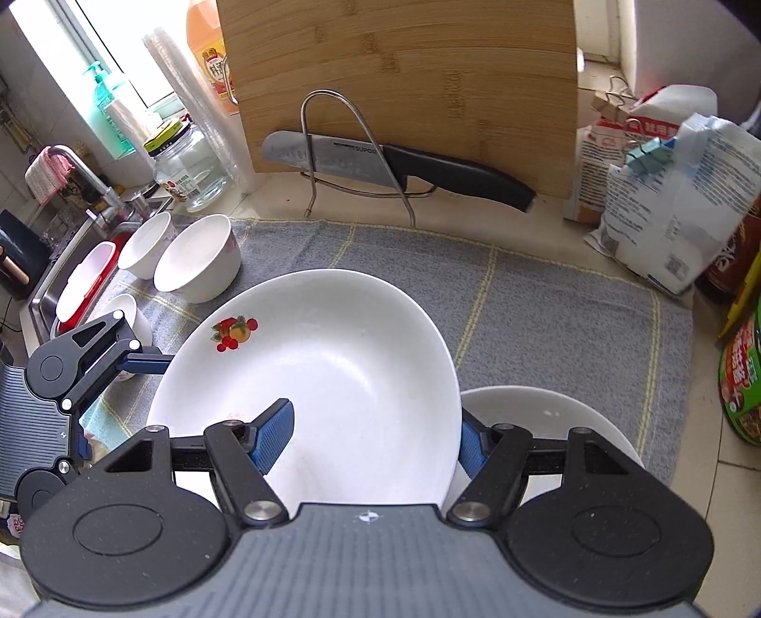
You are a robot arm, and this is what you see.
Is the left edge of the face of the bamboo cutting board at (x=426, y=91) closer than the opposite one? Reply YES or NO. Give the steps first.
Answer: Normal (right, down, forward): (-0.50, 0.57, -0.65)
Result: NO
